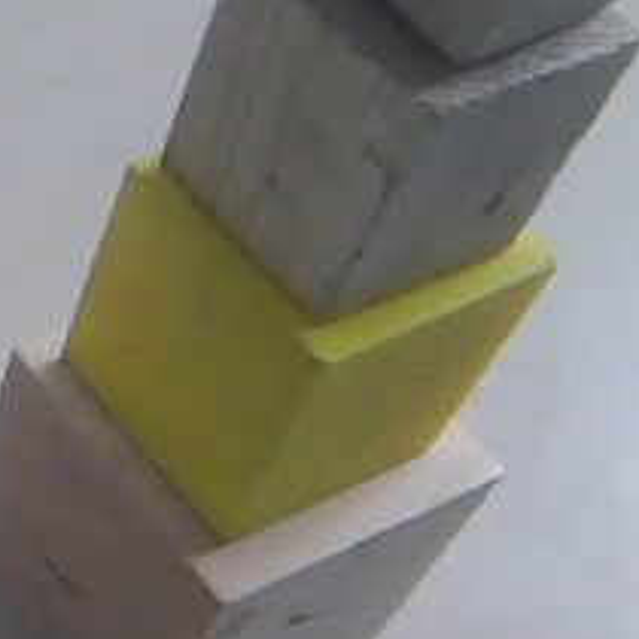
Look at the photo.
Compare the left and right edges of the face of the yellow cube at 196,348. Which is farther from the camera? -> Left.
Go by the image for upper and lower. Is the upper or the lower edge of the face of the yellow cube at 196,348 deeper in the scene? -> Lower.
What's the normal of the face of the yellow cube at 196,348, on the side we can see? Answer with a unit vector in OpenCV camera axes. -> (-0.69, 0.30, -0.65)
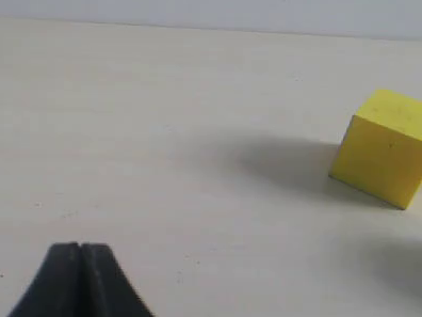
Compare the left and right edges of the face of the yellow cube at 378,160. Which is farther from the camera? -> Left.
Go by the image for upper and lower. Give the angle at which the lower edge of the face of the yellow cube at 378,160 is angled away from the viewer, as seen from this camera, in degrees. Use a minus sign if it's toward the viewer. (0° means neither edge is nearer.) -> 27
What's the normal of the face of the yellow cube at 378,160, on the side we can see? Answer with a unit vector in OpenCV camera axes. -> (-0.50, 0.43, -0.75)
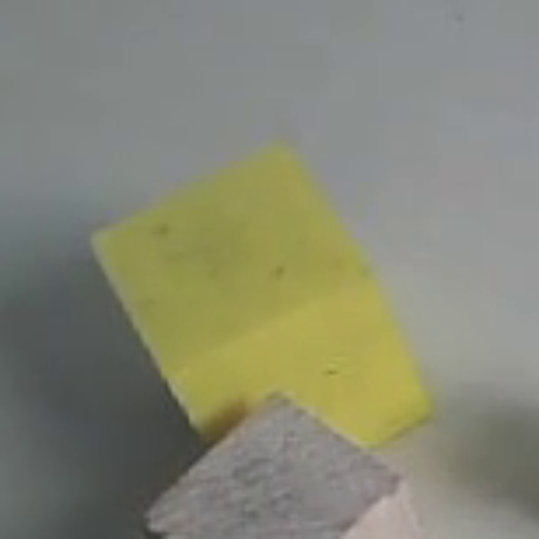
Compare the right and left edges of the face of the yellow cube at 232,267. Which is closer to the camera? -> Right.
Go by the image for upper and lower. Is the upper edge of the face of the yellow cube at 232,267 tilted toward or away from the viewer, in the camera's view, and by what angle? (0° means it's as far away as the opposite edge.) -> Away by 44°.
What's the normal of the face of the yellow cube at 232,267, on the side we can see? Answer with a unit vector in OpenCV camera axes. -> (-0.31, -0.66, -0.68)
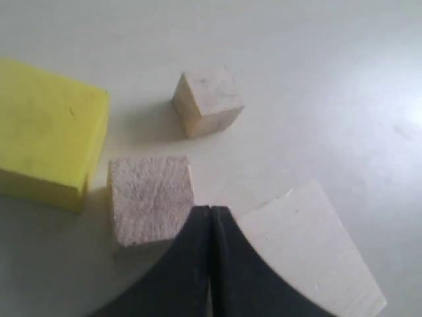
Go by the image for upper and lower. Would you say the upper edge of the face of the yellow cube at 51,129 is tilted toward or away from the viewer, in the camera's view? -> Away.
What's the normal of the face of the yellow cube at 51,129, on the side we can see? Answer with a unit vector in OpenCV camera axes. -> (0.34, -0.30, -0.89)
